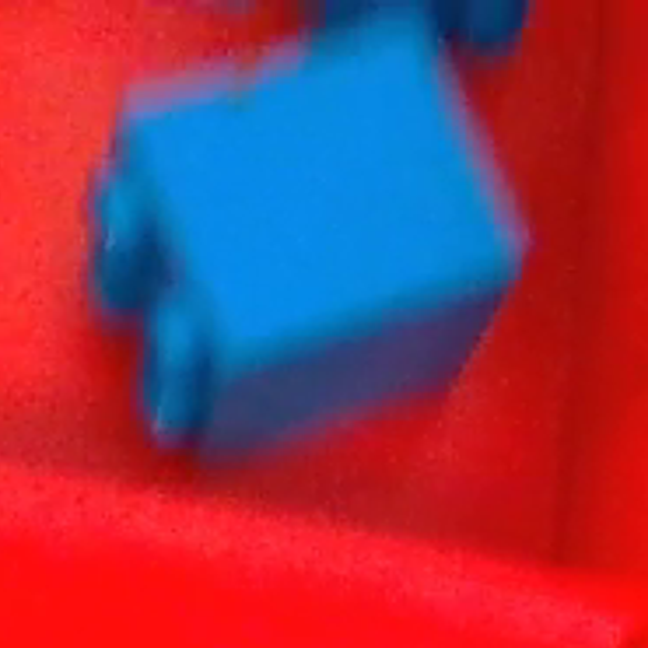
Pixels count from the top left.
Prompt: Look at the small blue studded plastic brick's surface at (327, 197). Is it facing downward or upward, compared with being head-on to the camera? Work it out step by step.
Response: Normal (right, down, forward): x=0.18, y=-0.43, z=-0.88
Result: Up

